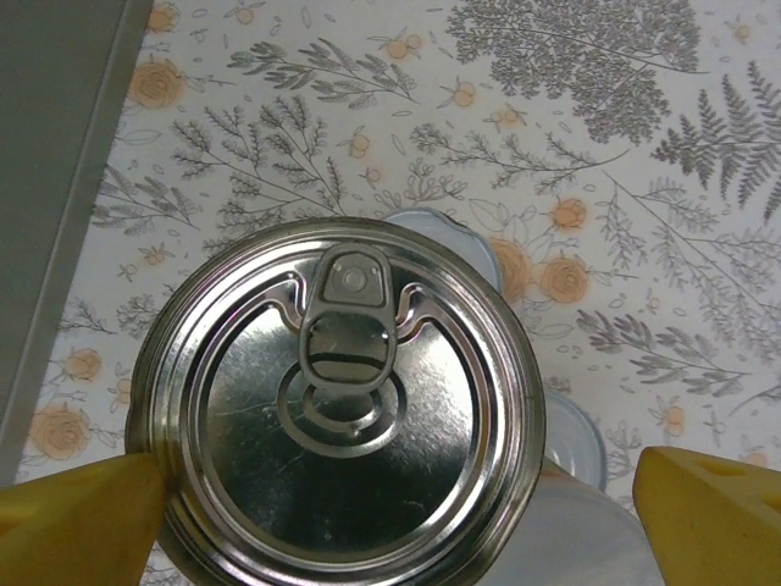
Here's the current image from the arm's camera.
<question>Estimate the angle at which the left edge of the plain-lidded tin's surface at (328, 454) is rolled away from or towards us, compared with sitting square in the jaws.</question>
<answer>4 deg towards</answer>
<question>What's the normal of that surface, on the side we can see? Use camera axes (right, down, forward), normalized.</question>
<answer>x=0.06, y=-0.10, z=-0.99</answer>
